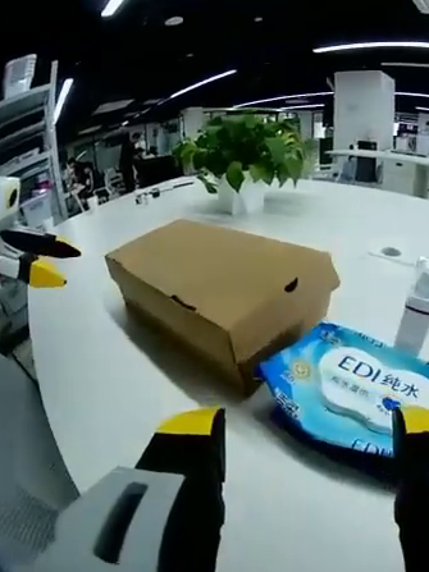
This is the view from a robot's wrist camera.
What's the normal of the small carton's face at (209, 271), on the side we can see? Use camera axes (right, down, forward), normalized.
(-0.20, -0.83, -0.51)
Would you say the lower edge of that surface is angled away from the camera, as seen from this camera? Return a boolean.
False
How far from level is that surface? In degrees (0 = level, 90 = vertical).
1 deg
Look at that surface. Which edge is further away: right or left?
Left
